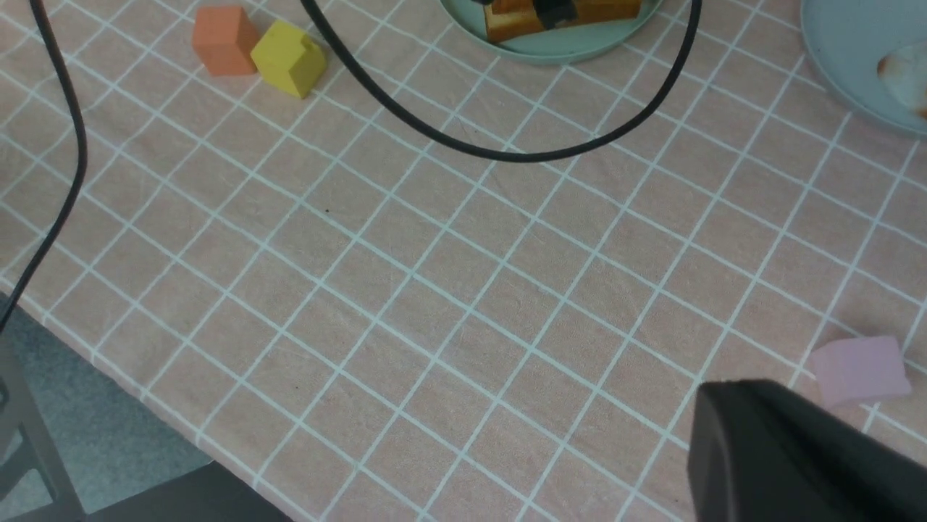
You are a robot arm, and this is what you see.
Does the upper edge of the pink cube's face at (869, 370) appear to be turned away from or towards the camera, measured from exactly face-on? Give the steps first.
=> Normal (right, down, forward): (-0.09, -0.35, -0.93)
Result: away from the camera
